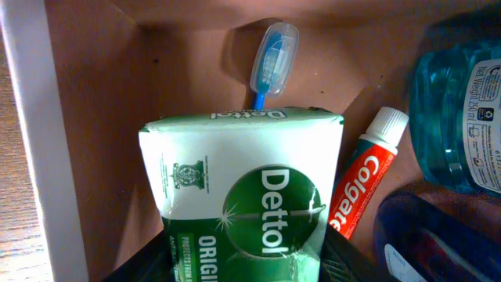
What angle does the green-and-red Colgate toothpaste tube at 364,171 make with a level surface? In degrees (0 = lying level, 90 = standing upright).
4°
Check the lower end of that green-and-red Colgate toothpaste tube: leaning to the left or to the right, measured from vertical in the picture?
left
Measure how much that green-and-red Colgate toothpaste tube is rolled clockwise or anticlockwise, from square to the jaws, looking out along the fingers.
27° clockwise
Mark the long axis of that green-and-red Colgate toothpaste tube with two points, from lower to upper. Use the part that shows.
334,231 and 395,109
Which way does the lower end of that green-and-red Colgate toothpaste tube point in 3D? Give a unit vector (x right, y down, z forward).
(-0.43, 0.90, 0.05)
